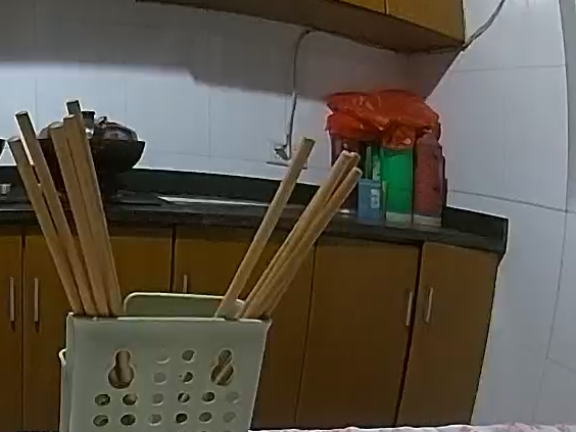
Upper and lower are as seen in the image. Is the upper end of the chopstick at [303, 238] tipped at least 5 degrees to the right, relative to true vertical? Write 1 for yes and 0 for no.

1

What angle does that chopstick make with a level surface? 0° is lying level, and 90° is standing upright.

62 degrees

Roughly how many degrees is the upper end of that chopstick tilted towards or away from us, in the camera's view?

towards us by 4 degrees

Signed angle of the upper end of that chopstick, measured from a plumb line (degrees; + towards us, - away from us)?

1

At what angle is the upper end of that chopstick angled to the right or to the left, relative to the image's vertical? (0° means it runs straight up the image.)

to the right by 33 degrees

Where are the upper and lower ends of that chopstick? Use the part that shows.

[356, 155] and [248, 320]

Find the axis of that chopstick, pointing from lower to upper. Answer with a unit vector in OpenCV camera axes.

x=0.56, y=-0.83, z=-0.06

